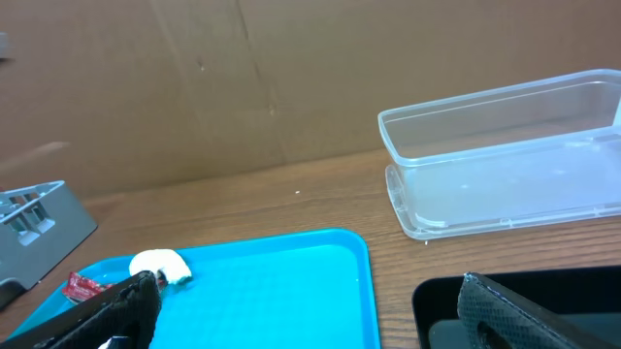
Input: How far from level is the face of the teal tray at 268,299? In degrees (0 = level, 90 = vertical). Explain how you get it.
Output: Normal (right, down, forward): (-0.22, -0.87, -0.44)
Up: (-0.22, -0.88, -0.43)
Result: 1°
